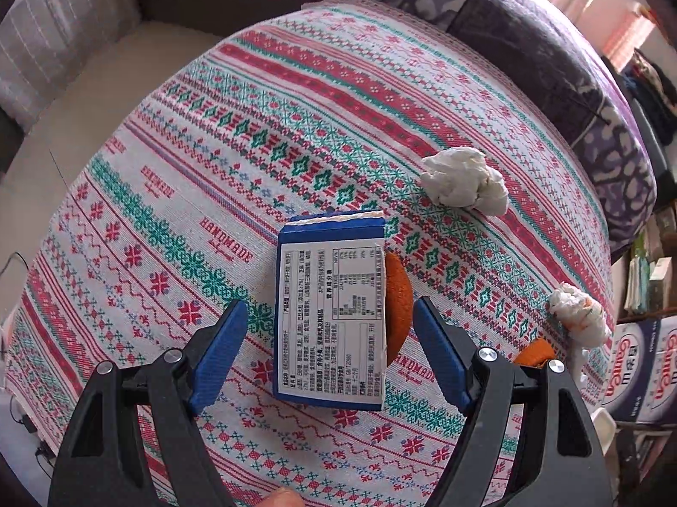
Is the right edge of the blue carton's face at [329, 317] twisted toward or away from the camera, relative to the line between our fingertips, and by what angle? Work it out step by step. Normal (right, down, forward): (-0.20, -0.19, -0.96)
Line between the fingertips: (1.00, 0.00, 0.04)
Result: toward by 14°
